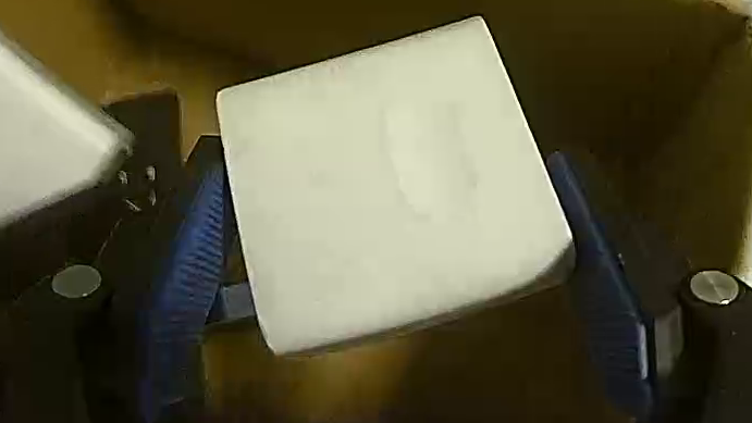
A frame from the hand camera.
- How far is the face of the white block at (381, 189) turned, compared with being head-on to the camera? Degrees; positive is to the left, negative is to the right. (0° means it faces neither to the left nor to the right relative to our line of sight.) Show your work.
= Normal (right, down, forward): [-0.05, -0.30, -0.95]
Result: 3
